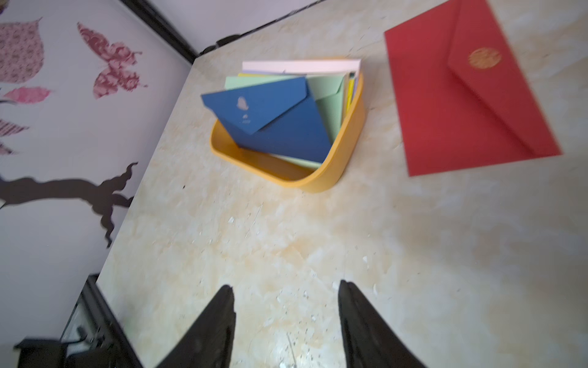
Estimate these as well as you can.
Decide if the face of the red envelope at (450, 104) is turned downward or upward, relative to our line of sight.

up

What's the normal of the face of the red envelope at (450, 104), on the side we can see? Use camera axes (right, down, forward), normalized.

x=-0.51, y=-0.33, z=-0.80

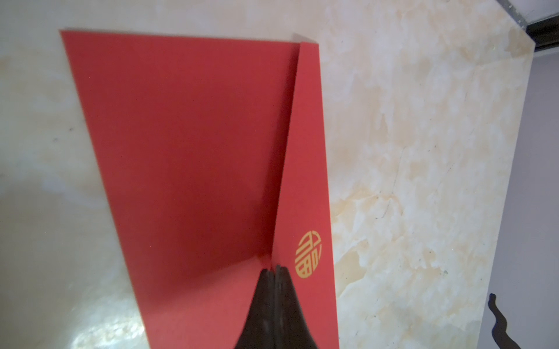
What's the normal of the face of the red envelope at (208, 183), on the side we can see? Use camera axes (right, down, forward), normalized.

x=0.46, y=0.15, z=-0.87

